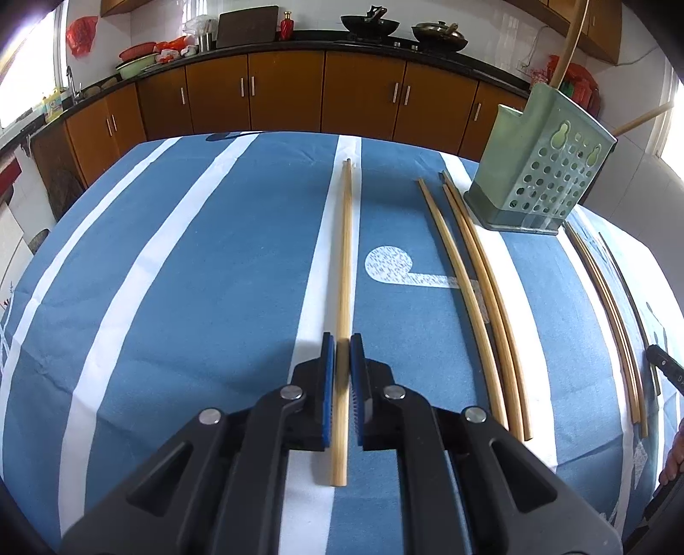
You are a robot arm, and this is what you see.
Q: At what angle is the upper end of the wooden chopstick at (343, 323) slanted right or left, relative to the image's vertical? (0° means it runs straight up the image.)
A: Right by 2°
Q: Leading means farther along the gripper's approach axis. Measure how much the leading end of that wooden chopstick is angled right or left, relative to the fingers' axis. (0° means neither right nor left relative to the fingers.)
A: Right by 2°
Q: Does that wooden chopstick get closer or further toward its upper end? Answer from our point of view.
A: Further
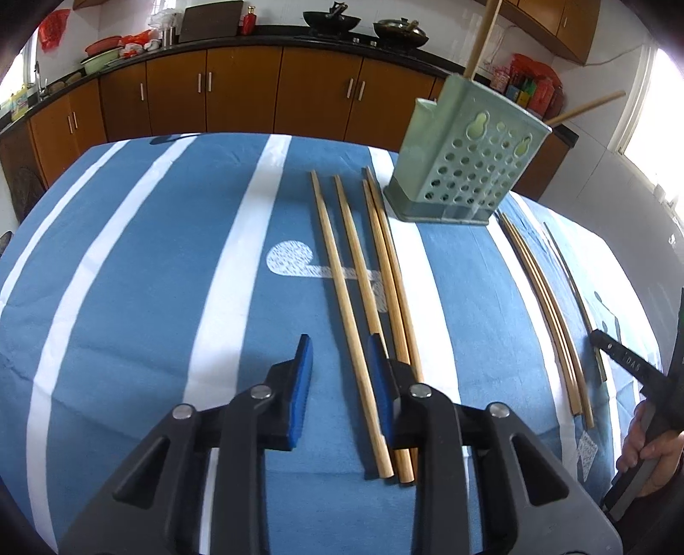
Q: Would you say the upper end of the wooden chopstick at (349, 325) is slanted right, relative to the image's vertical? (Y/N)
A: N
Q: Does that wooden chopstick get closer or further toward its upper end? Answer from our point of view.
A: Further
